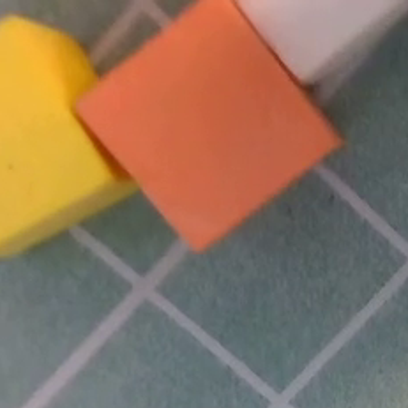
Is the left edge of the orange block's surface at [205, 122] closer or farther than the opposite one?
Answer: Farther.
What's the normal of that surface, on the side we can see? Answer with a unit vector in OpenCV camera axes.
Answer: [-0.20, 0.04, -0.98]
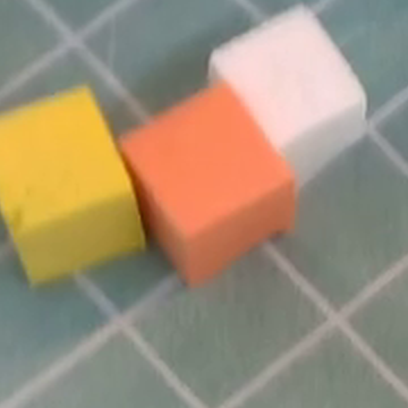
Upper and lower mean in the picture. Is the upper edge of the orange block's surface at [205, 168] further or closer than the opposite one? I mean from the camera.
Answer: Further.
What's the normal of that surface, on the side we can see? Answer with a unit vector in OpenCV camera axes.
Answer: [-0.03, -0.44, -0.90]
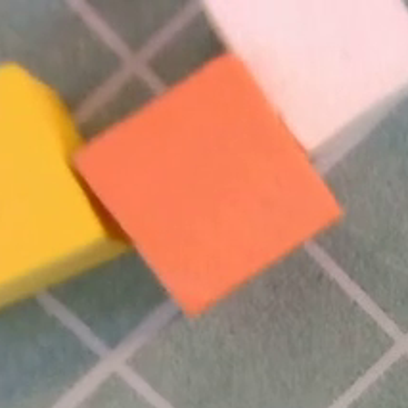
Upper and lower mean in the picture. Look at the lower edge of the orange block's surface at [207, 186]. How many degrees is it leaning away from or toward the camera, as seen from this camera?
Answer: Toward by 5°.
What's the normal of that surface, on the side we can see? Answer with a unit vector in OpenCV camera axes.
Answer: [-0.10, -0.07, -0.99]
